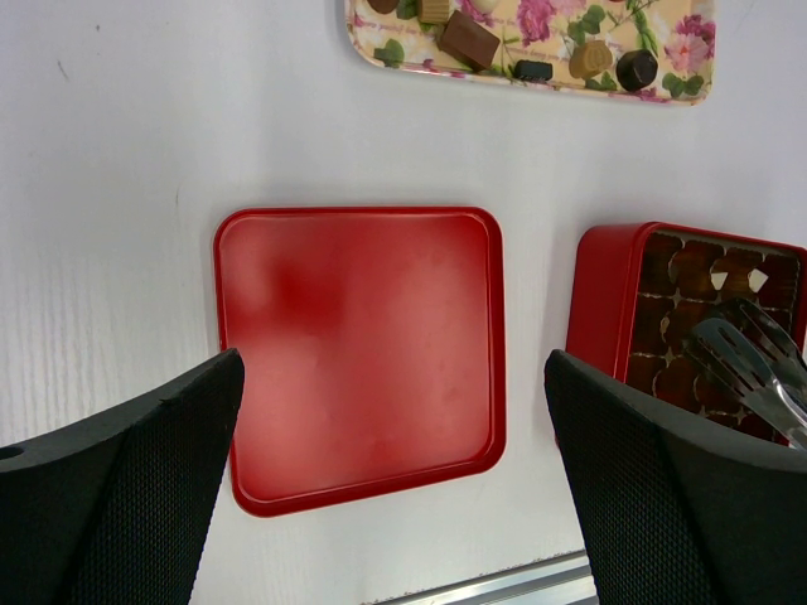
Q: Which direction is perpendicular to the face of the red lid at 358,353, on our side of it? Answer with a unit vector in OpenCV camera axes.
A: [0.35, 0.09, -0.93]
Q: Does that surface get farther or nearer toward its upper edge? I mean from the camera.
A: Nearer
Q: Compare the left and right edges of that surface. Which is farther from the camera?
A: Right
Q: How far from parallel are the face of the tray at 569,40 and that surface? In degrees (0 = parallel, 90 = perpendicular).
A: 2 degrees
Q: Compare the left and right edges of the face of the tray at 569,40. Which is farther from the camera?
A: Right
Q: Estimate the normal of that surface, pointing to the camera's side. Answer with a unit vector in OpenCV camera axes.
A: [0.35, 0.12, -0.93]
